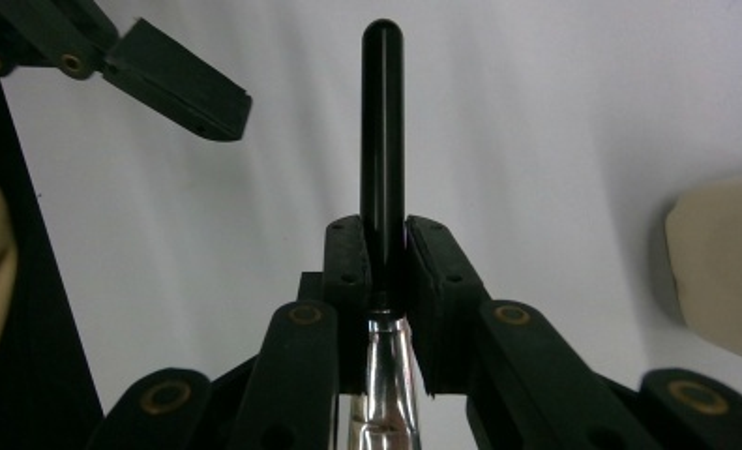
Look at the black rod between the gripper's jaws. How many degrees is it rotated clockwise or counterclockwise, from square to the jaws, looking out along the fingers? 1 degree counterclockwise.
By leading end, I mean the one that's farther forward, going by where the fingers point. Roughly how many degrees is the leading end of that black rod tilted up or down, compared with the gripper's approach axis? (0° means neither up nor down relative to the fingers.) 71 degrees up.
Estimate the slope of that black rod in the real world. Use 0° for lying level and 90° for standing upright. 3 degrees.
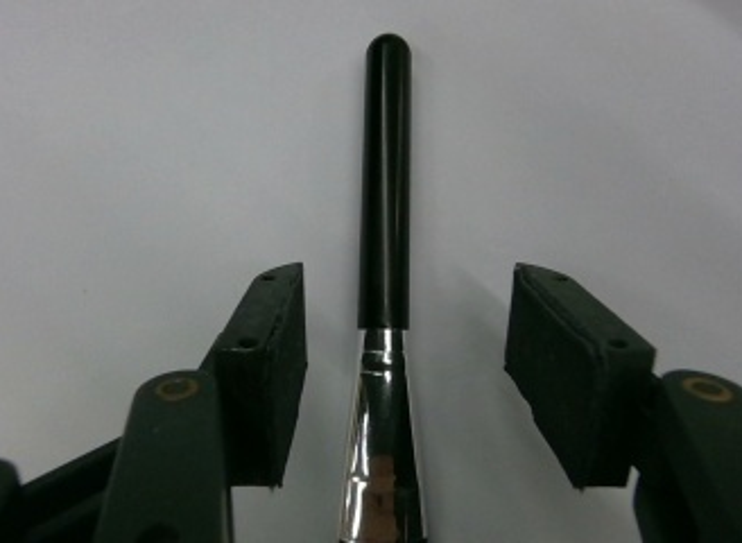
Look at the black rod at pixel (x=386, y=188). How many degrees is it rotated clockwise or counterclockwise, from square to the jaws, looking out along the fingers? 2 degrees clockwise.
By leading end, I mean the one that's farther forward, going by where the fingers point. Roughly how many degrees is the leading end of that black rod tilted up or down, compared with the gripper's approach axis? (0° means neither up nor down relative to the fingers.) 61 degrees up.
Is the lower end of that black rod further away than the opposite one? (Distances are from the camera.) No.
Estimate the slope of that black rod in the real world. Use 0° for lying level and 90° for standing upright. 1 degree.
